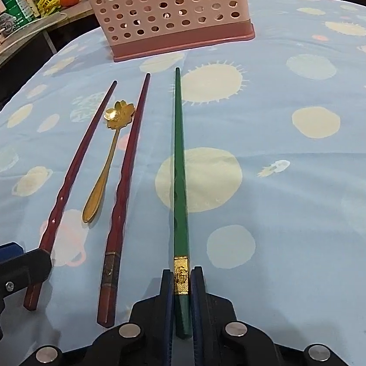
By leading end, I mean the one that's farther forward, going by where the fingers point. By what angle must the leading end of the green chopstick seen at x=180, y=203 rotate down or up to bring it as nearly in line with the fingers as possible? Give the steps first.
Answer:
Ends: upper x=177, y=67; lower x=183, y=338
Axis, lower to upper (right, down, forward): [-0.02, -0.75, 0.66]
Fingers: [0.00, -0.15, 0.99]
Result: turn it 40° down
